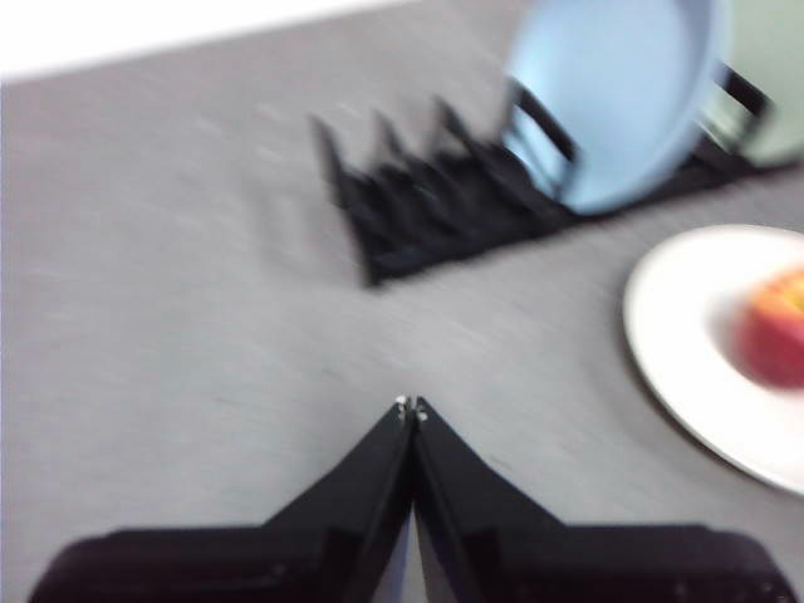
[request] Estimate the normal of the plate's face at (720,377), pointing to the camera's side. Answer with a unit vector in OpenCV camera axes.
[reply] [-0.01, -0.62, -0.78]
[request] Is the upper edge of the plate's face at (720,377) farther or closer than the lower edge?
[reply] Farther
